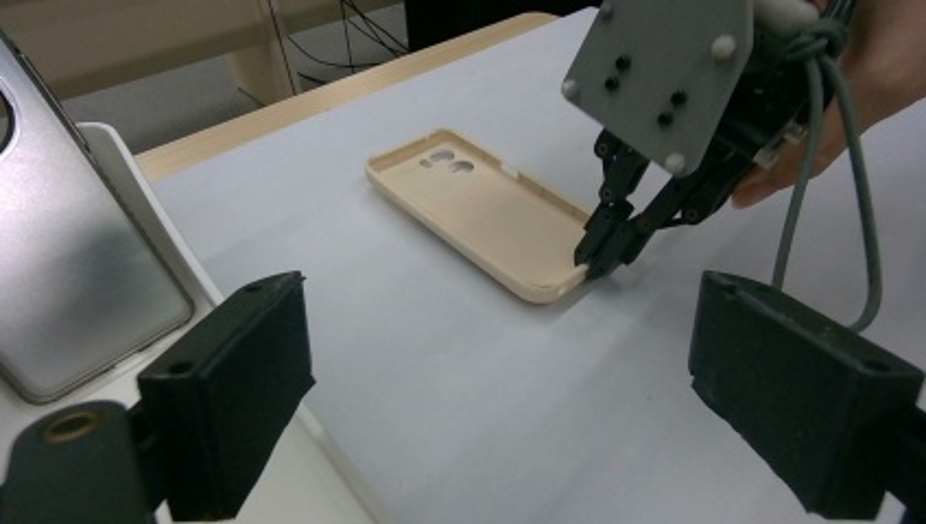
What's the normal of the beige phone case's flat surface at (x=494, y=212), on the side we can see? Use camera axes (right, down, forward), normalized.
[-0.02, -0.70, -0.71]
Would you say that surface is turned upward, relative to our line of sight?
Yes
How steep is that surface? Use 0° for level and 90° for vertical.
1 deg
